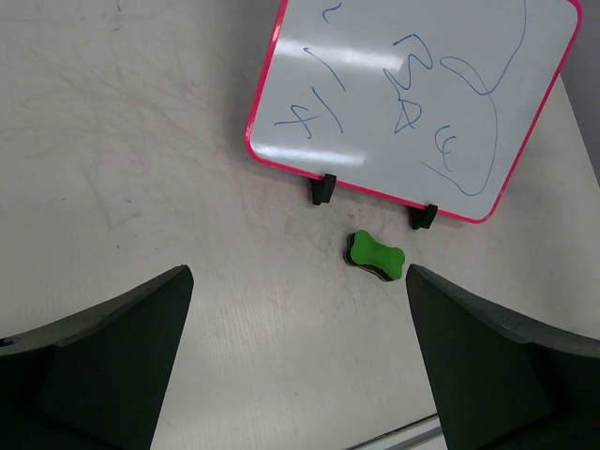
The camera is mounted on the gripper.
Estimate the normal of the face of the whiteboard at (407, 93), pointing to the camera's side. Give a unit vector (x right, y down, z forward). x=0.29, y=0.35, z=-0.89
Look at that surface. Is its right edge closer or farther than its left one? Farther.
